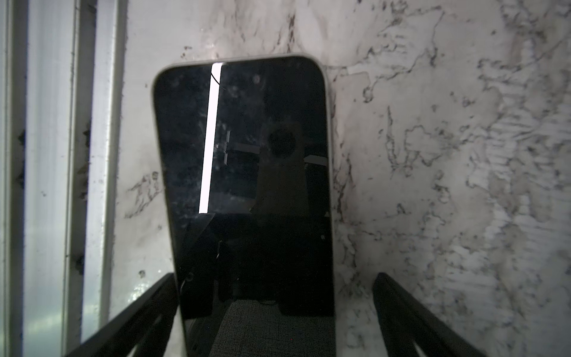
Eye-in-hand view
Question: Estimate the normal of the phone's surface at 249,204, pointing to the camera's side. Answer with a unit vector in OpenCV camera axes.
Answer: (0.03, 0.13, -0.99)

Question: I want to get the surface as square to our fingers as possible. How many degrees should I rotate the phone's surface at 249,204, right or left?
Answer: turn it right by 2 degrees

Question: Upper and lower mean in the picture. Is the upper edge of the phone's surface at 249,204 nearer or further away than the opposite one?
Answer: nearer

